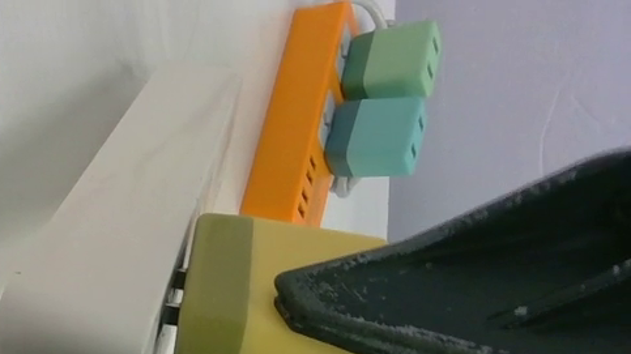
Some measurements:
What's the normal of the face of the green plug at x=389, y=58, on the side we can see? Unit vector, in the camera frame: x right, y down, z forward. (-0.27, -0.53, -0.80)
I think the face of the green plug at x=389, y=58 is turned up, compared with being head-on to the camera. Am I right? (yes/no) yes
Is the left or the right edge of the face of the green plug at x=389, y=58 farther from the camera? the left edge
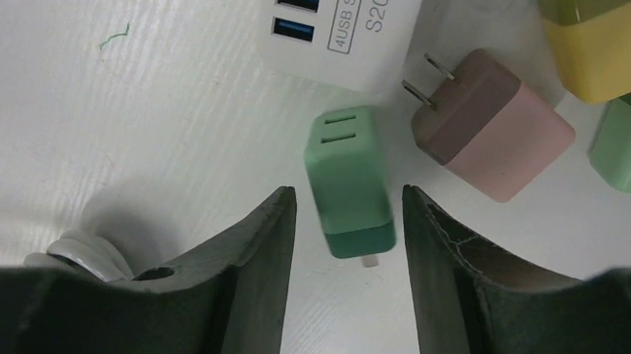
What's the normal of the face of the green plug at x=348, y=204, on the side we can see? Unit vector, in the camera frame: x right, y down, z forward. (-0.12, 0.44, -0.89)
